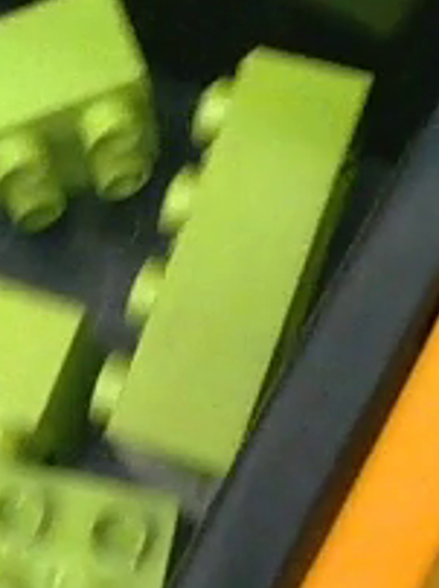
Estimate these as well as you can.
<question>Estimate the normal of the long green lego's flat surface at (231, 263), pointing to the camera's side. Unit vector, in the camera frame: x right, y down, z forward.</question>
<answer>[-0.04, -0.32, -0.95]</answer>
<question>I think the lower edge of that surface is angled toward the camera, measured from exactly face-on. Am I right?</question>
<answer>Yes.</answer>
